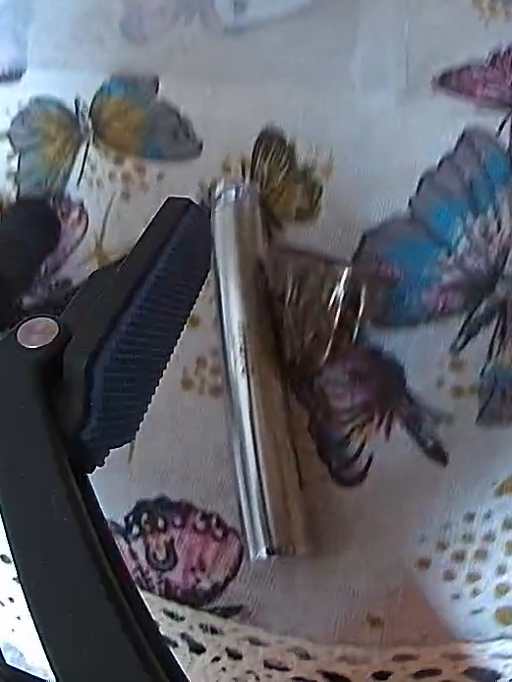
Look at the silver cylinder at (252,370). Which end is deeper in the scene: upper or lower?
upper
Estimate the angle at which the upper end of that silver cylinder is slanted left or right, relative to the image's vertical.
left by 7 degrees
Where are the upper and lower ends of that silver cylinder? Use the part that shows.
(235,178) and (283,557)
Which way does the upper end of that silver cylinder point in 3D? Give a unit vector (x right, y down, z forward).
(-0.09, -0.94, 0.33)
